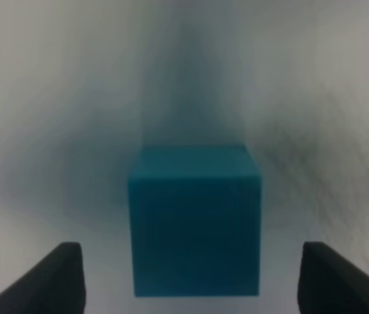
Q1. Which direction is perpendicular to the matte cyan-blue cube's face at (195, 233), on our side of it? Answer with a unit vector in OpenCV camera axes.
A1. x=-0.02, y=0.21, z=-0.98

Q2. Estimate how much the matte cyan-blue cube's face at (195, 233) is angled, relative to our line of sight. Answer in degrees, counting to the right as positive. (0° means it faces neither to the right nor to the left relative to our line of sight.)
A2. 0

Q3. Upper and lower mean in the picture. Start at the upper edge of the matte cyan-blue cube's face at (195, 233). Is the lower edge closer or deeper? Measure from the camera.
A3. Deeper.

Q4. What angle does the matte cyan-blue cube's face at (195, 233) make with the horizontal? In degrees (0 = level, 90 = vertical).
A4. 2°.

